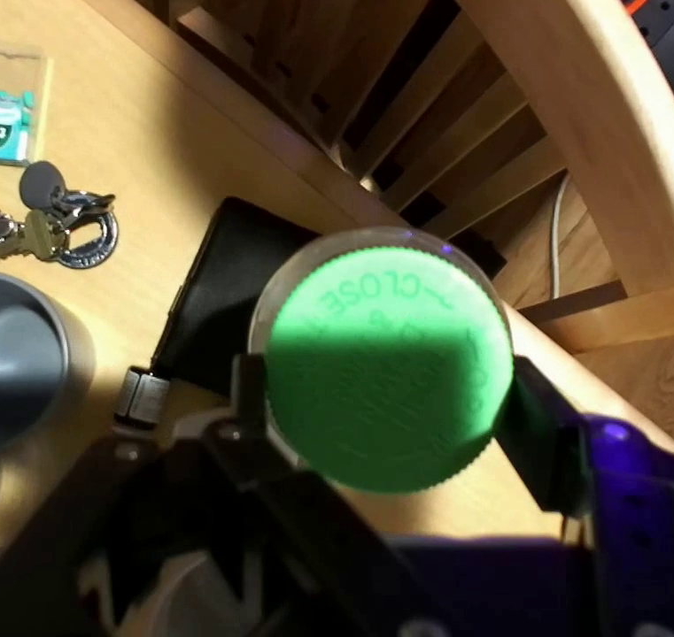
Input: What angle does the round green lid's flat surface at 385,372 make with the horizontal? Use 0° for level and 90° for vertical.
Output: 14°.
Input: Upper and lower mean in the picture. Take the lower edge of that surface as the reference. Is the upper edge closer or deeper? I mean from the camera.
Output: Closer.
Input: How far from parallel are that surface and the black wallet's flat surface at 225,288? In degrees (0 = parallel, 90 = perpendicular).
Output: 11°.
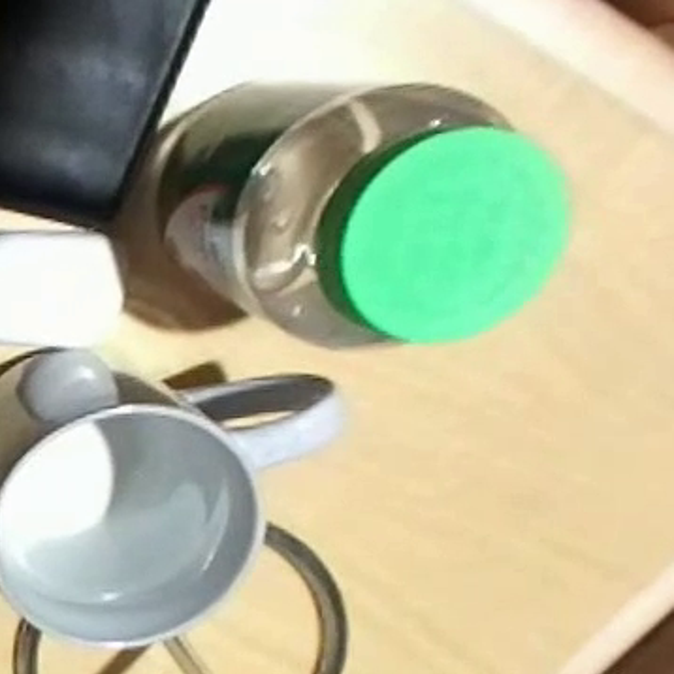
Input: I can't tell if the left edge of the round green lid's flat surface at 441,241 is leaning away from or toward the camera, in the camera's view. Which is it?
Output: Toward.
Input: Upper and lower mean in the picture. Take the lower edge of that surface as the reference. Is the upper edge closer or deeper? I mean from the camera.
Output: Closer.
